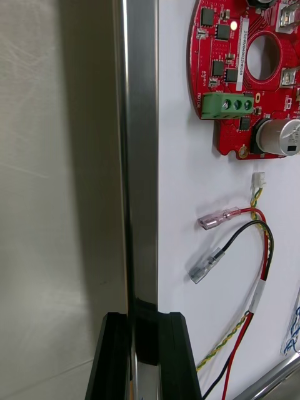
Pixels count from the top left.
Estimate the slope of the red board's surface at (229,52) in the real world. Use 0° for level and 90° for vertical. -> 6°
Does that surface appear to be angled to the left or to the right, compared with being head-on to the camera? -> to the right
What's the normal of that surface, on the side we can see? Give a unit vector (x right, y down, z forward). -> x=0.40, y=0.27, z=-0.88
